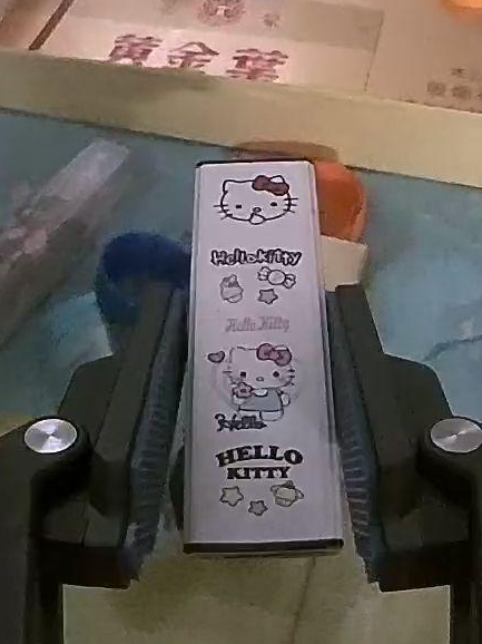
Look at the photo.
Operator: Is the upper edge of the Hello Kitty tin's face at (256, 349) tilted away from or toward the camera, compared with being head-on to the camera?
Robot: away
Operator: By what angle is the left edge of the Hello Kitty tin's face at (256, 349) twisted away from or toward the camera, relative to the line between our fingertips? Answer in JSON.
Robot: {"direction": "away", "degrees": 3}
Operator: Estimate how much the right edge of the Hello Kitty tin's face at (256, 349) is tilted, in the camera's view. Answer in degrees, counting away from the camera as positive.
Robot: -4
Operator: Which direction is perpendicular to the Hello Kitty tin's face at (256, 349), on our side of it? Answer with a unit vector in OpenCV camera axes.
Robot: x=-0.07, y=-0.48, z=-0.87
